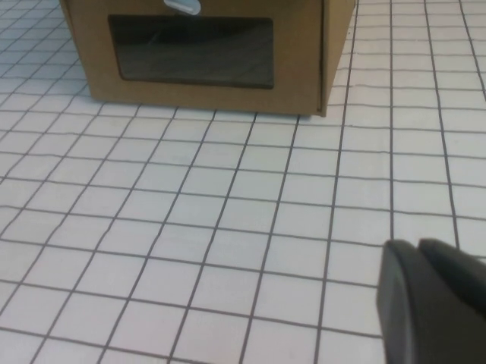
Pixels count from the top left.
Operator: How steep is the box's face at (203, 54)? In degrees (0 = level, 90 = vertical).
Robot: 86°
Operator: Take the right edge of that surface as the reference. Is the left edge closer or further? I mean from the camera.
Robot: further
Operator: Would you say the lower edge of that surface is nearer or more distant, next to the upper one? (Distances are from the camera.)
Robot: more distant
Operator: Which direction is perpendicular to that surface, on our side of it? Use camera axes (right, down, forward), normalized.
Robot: (-0.25, 0.62, -0.74)
